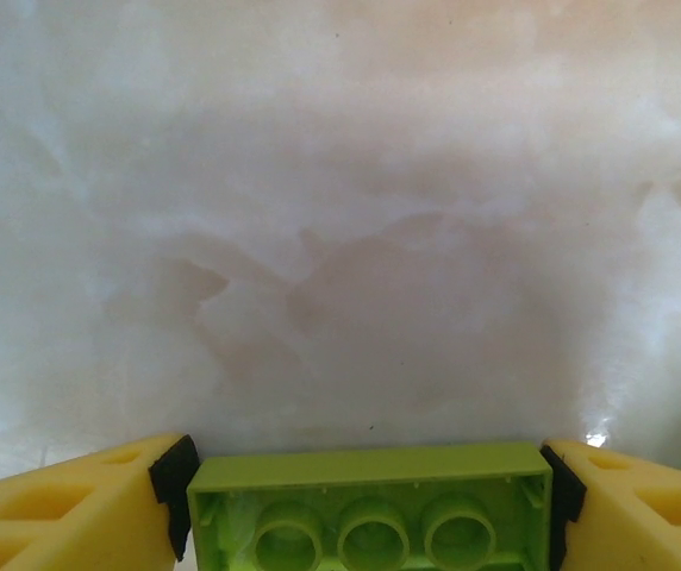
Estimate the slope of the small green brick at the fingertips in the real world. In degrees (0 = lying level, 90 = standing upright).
0 deg

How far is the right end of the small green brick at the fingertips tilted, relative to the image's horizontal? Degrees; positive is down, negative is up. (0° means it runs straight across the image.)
-1

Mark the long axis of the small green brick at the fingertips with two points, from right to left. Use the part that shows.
(556, 506) and (185, 514)

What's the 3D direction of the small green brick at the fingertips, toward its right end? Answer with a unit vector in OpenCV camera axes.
x=1.00, y=-0.01, z=-0.03

